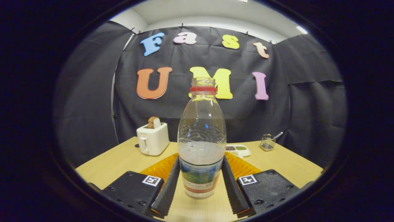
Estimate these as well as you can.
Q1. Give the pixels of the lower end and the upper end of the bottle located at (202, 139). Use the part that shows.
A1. (199, 198) and (204, 77)

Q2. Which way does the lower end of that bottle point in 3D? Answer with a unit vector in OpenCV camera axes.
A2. [-0.03, 0.99, -0.10]

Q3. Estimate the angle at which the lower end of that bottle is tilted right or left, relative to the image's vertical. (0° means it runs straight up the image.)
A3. Left by 2 degrees.

